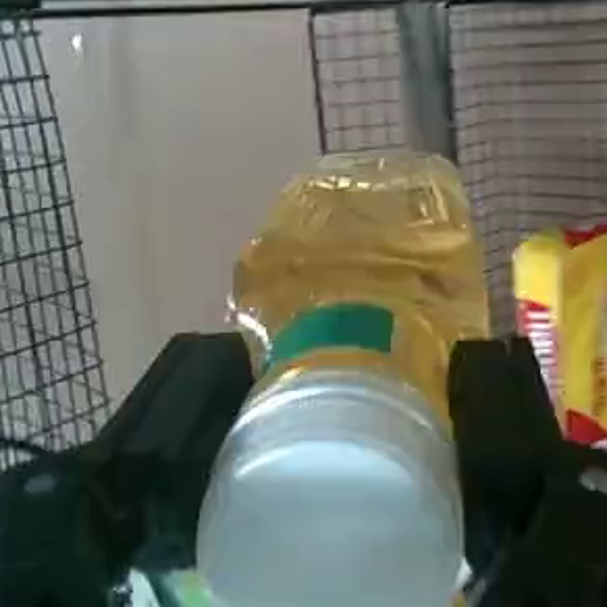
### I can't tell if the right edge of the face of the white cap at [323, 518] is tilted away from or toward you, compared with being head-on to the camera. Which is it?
Toward

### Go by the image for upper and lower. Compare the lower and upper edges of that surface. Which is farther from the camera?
Lower

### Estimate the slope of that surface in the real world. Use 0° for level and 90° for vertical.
40 degrees

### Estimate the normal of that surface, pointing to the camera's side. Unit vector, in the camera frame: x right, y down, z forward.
(-0.15, 0.36, -0.92)

